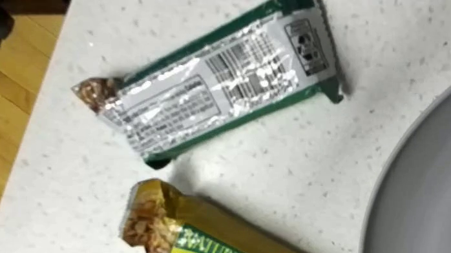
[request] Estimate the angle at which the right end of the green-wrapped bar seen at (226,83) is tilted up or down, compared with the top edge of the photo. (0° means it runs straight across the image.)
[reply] Up by 26 deg.
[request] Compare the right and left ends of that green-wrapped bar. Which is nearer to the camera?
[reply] Right.
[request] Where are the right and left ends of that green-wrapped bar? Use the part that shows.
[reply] (334,31) and (107,140)
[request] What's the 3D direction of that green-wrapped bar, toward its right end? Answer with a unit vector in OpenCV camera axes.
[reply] (0.77, -0.39, -0.50)
